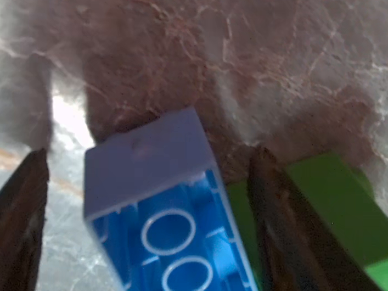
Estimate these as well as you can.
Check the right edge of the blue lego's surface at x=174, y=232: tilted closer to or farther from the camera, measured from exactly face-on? Farther
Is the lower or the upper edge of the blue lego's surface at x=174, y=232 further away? Lower
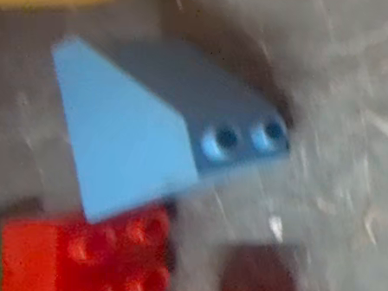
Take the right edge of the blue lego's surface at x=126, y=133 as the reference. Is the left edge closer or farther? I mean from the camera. Farther
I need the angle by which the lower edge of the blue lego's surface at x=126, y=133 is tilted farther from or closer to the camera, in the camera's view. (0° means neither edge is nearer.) Farther by 8 deg
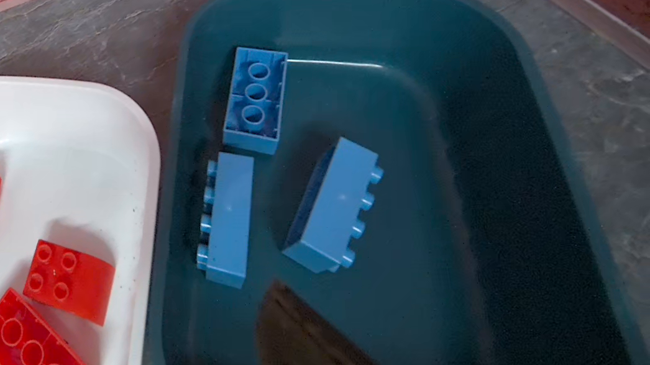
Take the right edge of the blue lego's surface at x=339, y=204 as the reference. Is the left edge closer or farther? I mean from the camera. Closer
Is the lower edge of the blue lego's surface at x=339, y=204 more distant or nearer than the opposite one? Nearer
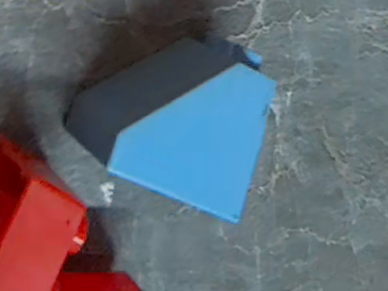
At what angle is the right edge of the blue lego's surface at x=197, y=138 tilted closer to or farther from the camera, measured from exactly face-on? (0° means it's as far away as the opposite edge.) Farther by 33 deg
